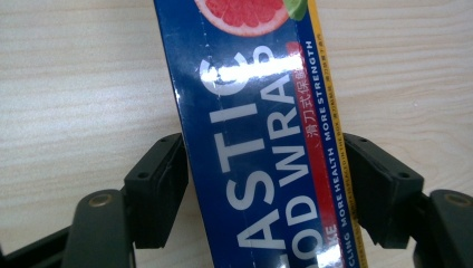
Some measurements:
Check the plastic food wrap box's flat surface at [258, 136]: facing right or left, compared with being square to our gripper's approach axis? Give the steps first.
Normal (right, down, forward): x=0.20, y=0.00, z=-0.98
Fingers: x=0.00, y=-0.30, z=0.95
Result: right
